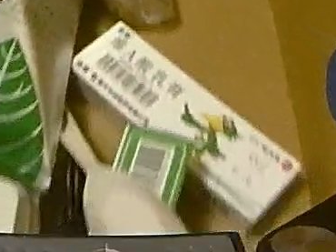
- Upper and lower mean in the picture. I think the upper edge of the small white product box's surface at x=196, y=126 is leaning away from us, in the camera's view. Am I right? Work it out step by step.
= Normal (right, down, forward): (0.06, -0.43, -0.90)
Result: Yes.
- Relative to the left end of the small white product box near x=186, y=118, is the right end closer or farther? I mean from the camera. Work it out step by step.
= Ends: right x=280, y=197; left x=94, y=36
Axis, left to right (right, down, forward): (0.72, 0.65, -0.25)
Result: Closer.
